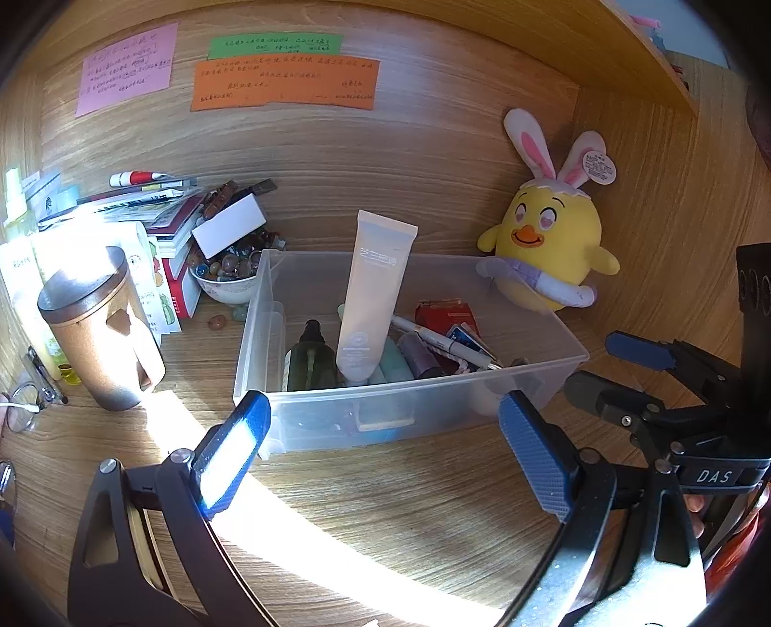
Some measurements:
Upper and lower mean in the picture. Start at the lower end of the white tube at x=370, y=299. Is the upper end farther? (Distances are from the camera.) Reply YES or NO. NO
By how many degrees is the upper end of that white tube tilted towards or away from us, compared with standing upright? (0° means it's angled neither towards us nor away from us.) away by 2°
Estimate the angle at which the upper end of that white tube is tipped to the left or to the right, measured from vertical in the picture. right by 12°
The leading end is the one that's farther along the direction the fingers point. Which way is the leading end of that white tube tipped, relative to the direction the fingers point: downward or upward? down
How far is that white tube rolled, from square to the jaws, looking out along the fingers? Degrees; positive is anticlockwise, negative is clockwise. -12
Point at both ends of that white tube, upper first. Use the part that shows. x=389, y=216 and x=353, y=383
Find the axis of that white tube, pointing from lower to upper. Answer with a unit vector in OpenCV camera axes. [0.20, -0.79, -0.57]
